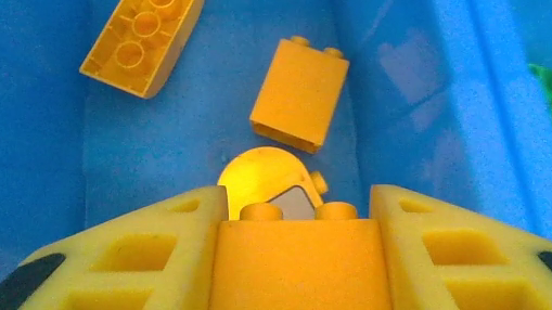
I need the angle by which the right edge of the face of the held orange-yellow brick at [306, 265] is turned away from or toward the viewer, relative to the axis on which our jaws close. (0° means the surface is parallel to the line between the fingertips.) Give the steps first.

Normal (right, down, forward): x=-0.02, y=-0.45, z=-0.89
Line between the fingertips: x=1.00, y=0.00, z=-0.05
Result: away by 1°

